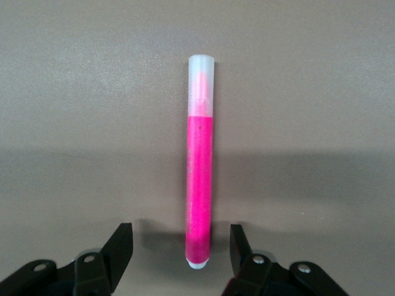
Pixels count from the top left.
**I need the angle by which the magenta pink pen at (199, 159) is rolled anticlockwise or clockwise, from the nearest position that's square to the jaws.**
1° clockwise

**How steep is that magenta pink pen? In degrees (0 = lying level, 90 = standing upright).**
1°

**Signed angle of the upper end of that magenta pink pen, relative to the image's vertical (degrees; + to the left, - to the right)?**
-1

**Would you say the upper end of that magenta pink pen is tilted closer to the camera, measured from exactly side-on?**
Yes

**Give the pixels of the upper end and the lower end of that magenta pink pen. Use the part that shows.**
(200, 55) and (198, 268)

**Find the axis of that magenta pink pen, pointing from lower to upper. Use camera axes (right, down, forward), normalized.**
(0.01, -1.00, -0.08)

